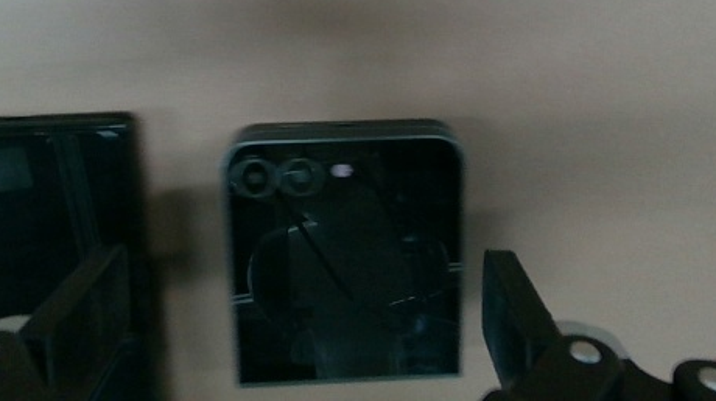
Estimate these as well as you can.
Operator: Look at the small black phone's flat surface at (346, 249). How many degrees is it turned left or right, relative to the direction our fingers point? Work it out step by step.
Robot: Normal (right, down, forward): [0.06, 0.43, -0.90]
Fingers: [-0.02, -0.35, 0.94]
Result: 2 degrees right
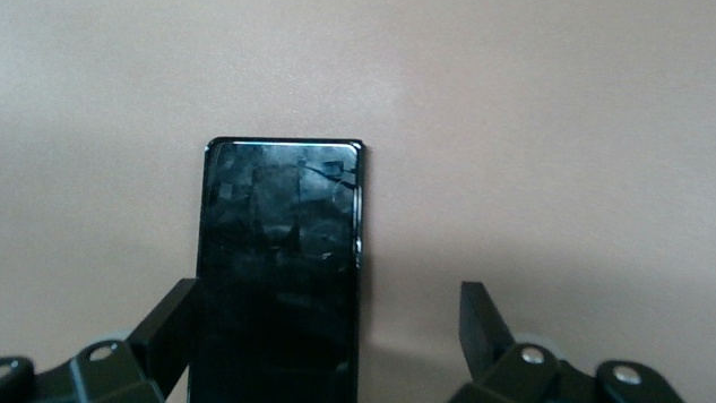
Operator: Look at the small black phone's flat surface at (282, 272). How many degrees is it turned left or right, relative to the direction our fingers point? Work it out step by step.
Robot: Normal (right, down, forward): [-0.09, 0.02, -1.00]
Fingers: [0.01, -0.27, 0.96]
Result: 5 degrees left
